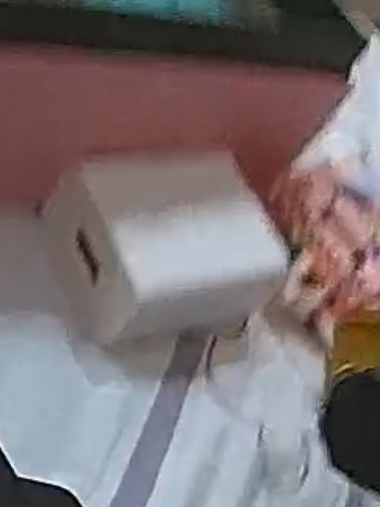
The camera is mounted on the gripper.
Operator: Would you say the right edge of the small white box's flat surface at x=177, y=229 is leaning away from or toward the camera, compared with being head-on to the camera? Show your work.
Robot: Normal (right, down, forward): x=0.51, y=-0.59, z=-0.63
Result: Away
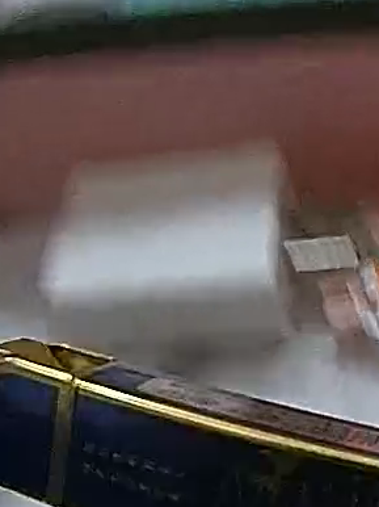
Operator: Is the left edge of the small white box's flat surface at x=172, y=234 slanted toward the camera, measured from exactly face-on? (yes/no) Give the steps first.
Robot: Normal (right, down, forward): x=-0.27, y=-0.60, z=-0.75
Result: No
